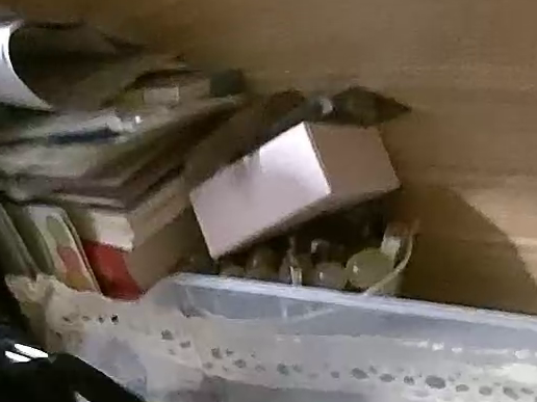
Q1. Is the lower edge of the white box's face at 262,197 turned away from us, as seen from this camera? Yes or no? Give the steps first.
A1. Normal (right, down, forward): [-0.54, 0.15, -0.83]
Result: Yes.

